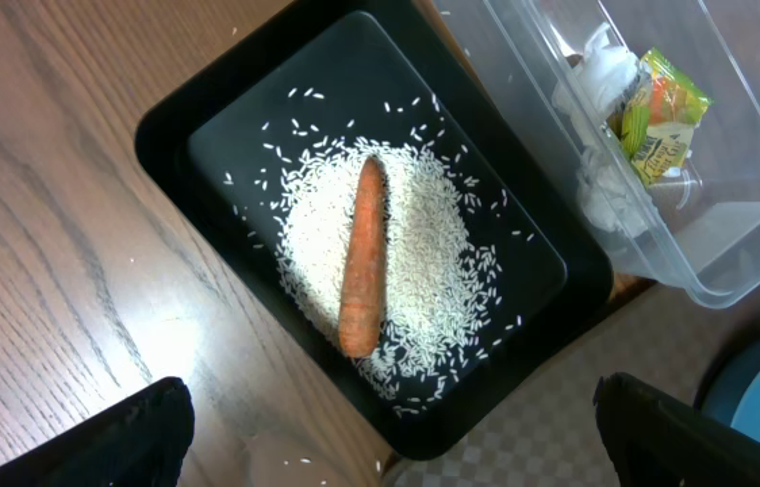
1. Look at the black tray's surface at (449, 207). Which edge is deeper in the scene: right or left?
right
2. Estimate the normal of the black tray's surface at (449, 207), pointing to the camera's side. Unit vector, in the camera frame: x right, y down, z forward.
[0.13, 0.02, -0.99]
